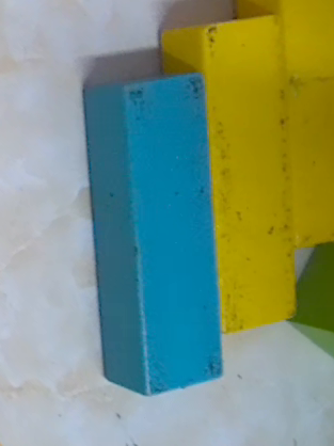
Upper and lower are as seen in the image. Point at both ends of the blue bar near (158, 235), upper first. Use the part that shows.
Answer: (144, 79) and (172, 396)
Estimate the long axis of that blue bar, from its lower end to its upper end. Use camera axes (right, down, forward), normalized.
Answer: x=-0.05, y=-0.98, z=-0.21
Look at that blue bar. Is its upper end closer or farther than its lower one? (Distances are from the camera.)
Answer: Closer
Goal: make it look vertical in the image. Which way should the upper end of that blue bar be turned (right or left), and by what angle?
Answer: Turn it right by 5°
